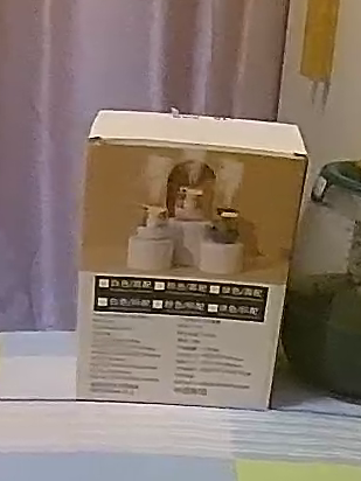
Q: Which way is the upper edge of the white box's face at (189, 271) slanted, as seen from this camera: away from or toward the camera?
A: toward the camera
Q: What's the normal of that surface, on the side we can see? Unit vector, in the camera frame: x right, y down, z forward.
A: x=-0.01, y=0.26, z=-0.96
